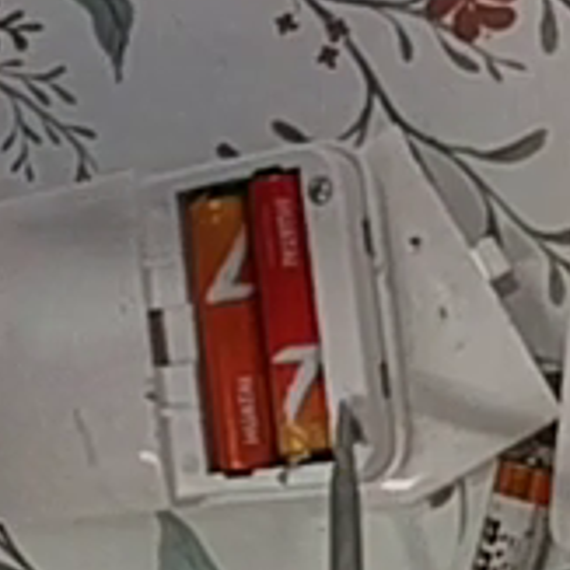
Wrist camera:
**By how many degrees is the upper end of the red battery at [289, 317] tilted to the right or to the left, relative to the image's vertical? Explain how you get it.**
Ends: upper [272, 172]; lower [308, 461]
Result: To the left by 7 degrees

